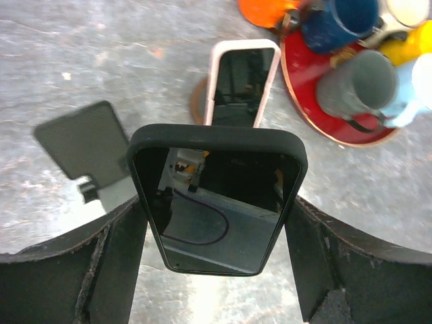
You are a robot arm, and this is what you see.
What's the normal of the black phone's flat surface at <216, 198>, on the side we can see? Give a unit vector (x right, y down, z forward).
[-0.07, 0.73, -0.68]
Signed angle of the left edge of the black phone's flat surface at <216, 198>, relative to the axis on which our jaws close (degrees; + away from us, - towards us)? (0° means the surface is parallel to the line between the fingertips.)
3
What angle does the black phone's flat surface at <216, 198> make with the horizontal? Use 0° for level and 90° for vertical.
52 degrees
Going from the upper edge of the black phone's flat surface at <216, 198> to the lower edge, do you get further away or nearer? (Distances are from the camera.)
Further away
